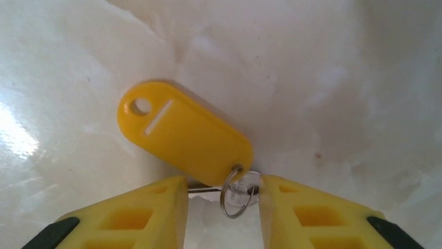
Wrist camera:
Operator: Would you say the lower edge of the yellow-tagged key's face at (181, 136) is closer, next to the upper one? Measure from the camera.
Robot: no
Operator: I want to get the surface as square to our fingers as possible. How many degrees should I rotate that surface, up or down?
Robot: turn it 7° down
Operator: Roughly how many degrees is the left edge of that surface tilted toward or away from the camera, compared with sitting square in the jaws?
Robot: 11° toward the camera
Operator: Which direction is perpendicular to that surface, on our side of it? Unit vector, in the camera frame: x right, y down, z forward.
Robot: x=0.20, y=0.45, z=-0.87
